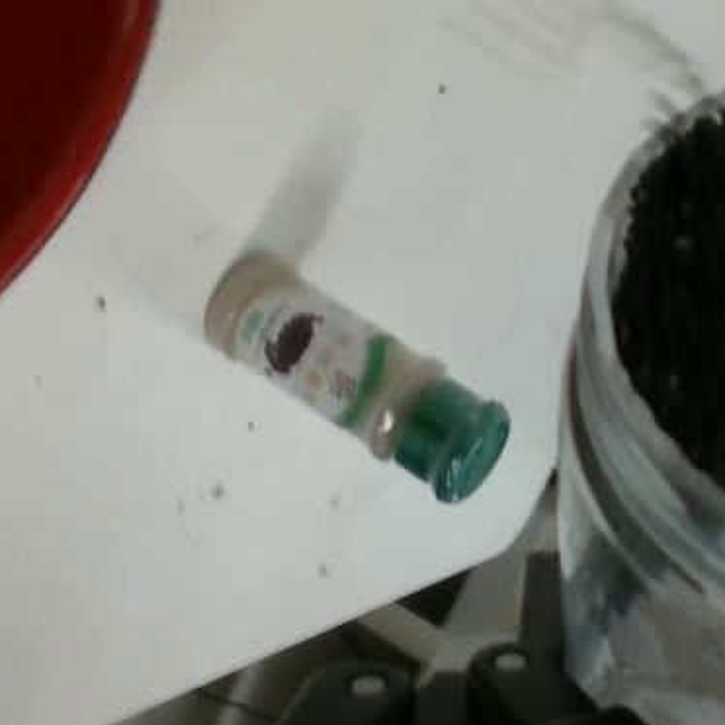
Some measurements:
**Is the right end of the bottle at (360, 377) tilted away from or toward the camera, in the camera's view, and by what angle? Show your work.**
Ends: right (493, 467); left (220, 282)
Axis, left to right (right, down, forward): [0.75, 0.51, -0.42]
Result: 25° toward

